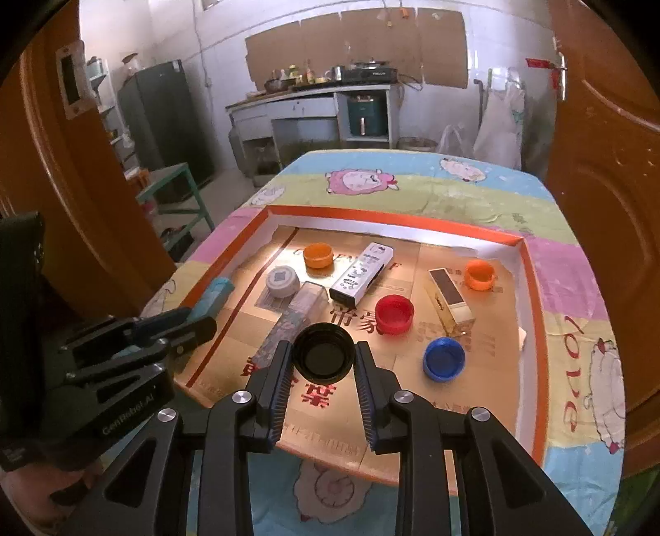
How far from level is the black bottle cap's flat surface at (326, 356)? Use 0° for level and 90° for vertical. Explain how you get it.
Normal (right, down, forward): [-0.09, -0.42, -0.90]
Up: [-0.13, -0.73, -0.67]
Result: 22 degrees.
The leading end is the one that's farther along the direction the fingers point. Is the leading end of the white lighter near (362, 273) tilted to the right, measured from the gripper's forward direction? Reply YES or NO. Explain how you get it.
Ends: upper (386, 243); lower (338, 304)
Axis, lower to upper (right, down, forward): [0.55, -0.58, 0.60]
Fingers: [-0.02, -0.20, 0.98]
Result: YES
